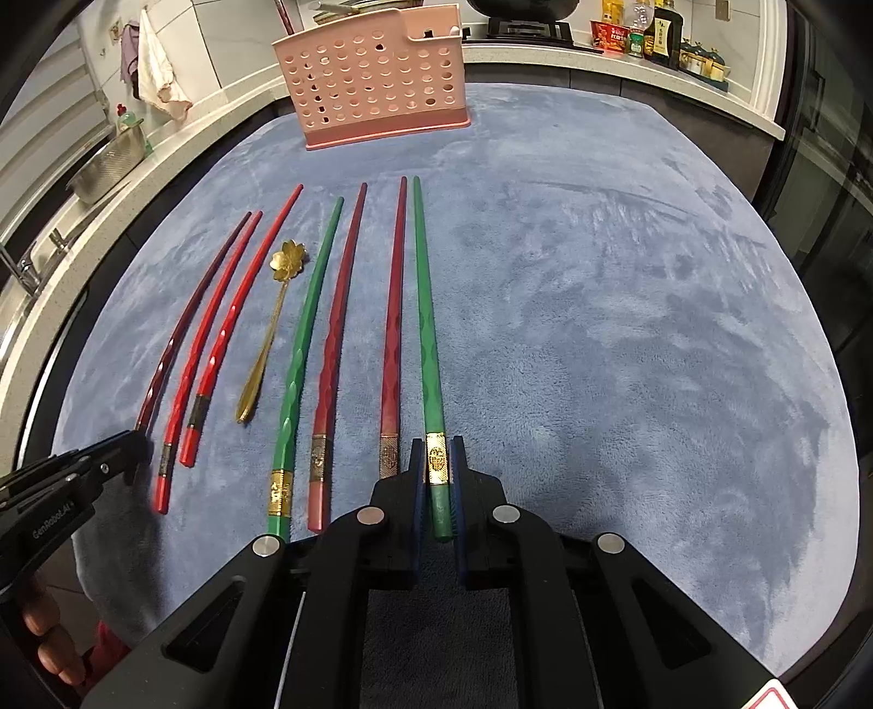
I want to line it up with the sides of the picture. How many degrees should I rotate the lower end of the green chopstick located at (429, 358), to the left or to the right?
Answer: Turn it 4 deg left.
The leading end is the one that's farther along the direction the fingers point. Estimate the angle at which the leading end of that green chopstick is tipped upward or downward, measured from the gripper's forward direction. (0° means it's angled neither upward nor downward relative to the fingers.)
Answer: 43 deg up.
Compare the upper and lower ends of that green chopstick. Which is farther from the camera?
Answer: Upper.
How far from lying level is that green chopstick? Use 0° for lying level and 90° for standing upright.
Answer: 2 deg.
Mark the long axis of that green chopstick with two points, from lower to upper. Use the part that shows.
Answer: (444, 541) and (416, 176)
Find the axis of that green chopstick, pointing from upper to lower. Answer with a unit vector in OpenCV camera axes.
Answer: [0.07, 0.83, -0.56]
